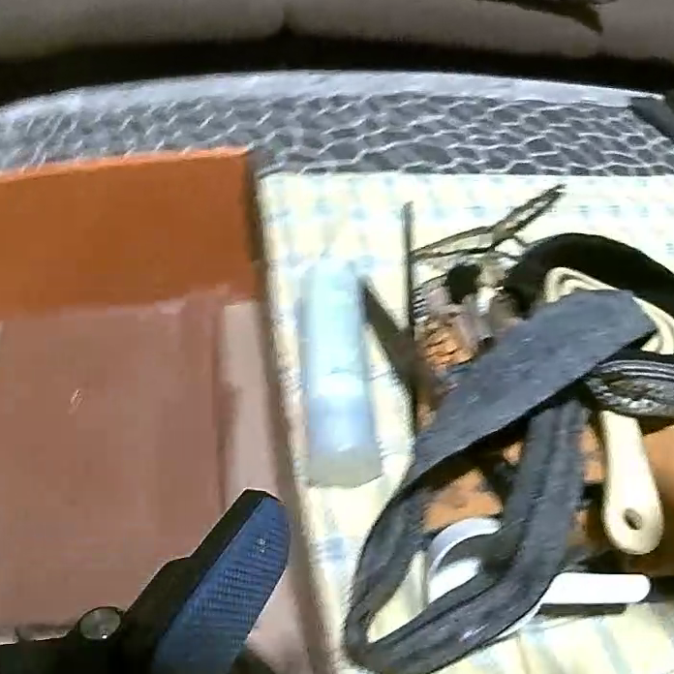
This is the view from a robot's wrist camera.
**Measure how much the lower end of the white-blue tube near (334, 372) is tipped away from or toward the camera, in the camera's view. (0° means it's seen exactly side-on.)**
toward by 38 deg

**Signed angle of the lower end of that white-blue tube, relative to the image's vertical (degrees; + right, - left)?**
3

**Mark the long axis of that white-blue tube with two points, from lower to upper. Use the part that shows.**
(343, 488) and (330, 256)

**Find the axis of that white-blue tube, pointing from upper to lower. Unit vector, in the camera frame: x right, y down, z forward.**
(0.03, 0.77, -0.64)

